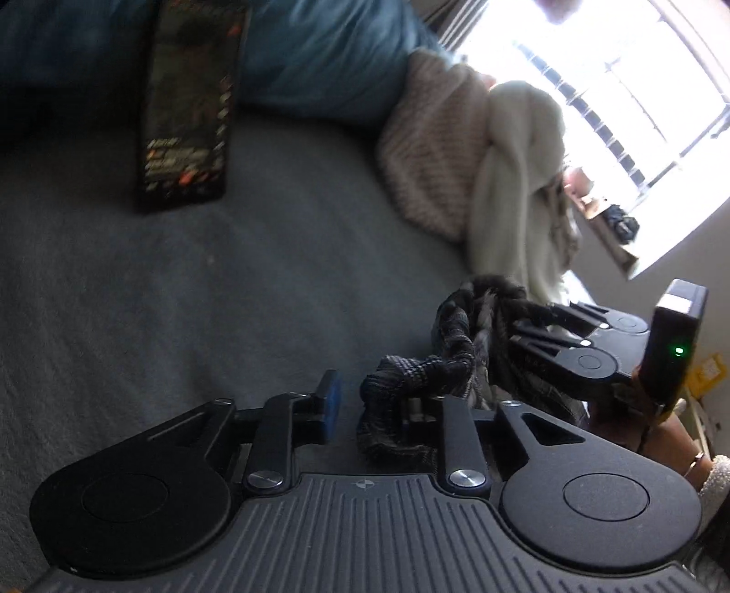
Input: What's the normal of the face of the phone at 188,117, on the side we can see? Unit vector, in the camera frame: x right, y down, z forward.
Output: [0.80, 0.38, -0.46]
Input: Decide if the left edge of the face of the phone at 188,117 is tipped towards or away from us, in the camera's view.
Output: towards
